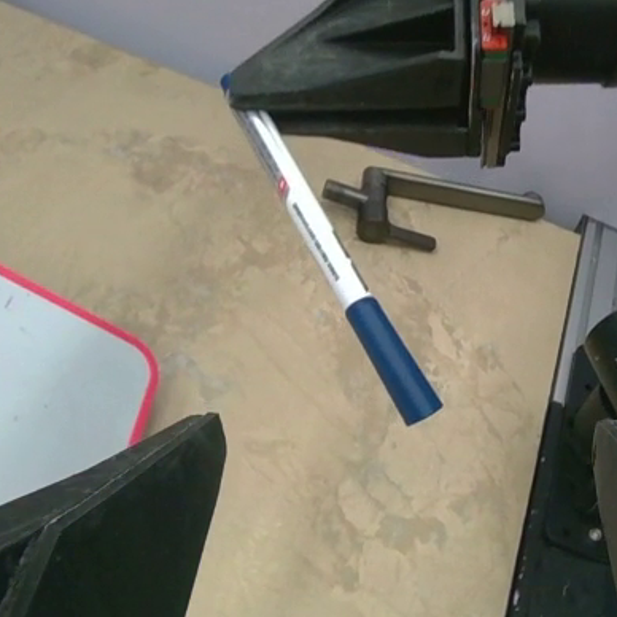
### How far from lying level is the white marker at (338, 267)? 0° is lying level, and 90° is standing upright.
10°

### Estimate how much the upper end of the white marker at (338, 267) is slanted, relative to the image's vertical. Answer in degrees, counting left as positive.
29

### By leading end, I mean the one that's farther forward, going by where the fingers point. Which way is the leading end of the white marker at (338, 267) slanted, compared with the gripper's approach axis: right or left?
Left

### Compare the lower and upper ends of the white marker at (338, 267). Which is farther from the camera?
The upper end

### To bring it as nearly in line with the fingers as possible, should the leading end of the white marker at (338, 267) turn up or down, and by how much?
Turn it down by 22°

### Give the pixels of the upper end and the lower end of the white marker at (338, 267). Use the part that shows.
(246, 104) and (424, 419)

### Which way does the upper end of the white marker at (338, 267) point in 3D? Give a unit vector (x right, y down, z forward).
(-0.43, -0.81, 0.40)

